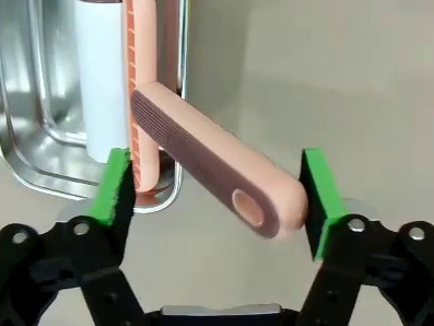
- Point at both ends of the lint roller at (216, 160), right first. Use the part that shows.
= (300, 227) and (134, 89)
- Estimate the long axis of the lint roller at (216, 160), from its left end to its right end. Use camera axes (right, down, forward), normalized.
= [0.58, 0.49, -0.65]
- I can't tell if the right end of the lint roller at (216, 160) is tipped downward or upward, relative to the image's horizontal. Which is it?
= downward
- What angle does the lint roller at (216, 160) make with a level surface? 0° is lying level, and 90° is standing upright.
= 47 degrees
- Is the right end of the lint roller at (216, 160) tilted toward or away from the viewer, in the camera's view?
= toward the viewer
